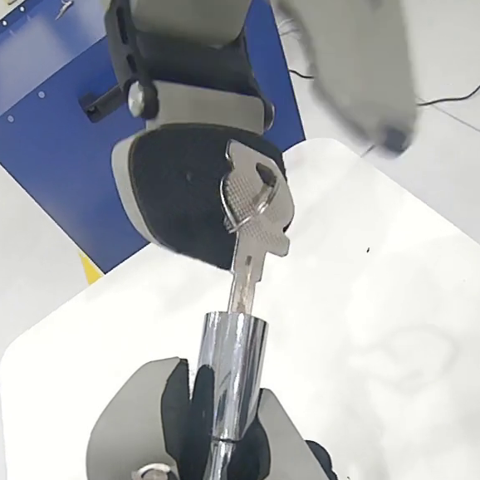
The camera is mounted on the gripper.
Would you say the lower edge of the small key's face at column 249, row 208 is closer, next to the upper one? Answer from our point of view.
Yes.
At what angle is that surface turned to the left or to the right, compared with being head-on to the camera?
18 deg right.
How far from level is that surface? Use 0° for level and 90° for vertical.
40 deg.
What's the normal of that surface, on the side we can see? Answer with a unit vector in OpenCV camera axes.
(0.24, -0.45, -0.86)
